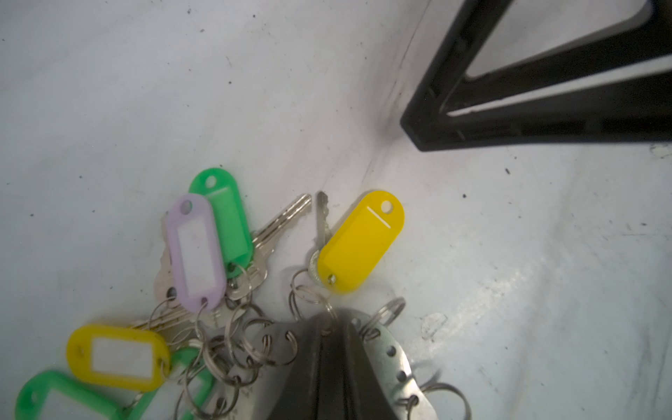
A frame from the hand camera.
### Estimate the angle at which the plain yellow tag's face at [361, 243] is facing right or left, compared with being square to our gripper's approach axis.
left by 1 deg

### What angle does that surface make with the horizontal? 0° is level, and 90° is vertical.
1 deg

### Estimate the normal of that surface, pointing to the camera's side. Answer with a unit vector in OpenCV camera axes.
[0.01, -0.16, -0.99]

